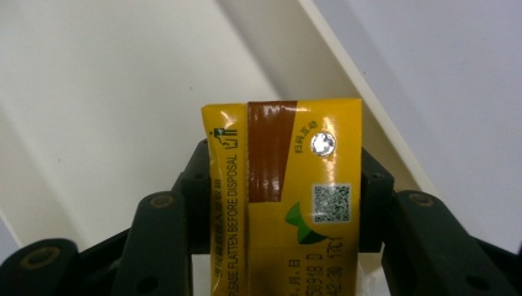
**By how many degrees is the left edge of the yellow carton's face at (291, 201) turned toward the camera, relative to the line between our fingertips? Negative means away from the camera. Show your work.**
Normal (right, down, forward): [-0.02, 0.07, -1.00]
Line between the fingertips: [1.00, 0.01, 0.01]
Result: -1

